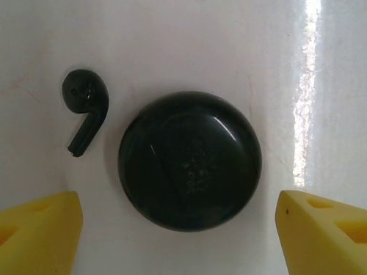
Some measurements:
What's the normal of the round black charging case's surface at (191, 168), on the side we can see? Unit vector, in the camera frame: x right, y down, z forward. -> x=0.00, y=0.21, z=-0.98
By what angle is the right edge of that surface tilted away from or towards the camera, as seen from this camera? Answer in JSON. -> {"direction": "away", "degrees": 1}
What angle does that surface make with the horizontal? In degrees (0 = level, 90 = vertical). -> 7 degrees.
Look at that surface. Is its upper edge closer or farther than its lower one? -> Closer.
